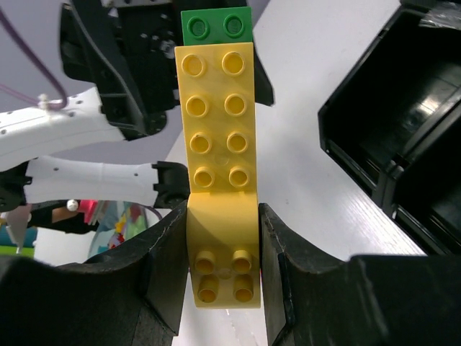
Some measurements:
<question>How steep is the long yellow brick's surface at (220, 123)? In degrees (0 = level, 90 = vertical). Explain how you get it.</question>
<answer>Normal (right, down, forward): x=-0.05, y=0.30, z=-0.95
Up: x=-0.80, y=-0.21, z=-0.57
Result: 59°.</answer>
